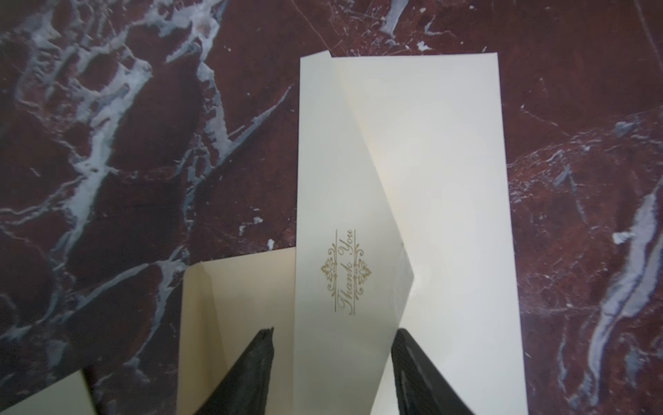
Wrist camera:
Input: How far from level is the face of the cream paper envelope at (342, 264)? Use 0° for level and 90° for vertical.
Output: 0 degrees
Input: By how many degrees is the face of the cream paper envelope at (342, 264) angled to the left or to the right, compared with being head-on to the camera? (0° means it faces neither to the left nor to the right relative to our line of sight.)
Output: 0 degrees
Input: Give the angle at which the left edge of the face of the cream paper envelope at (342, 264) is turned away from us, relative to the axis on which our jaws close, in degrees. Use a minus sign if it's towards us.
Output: 2
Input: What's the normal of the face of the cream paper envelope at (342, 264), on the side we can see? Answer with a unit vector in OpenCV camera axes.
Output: (-0.04, -0.12, -0.99)
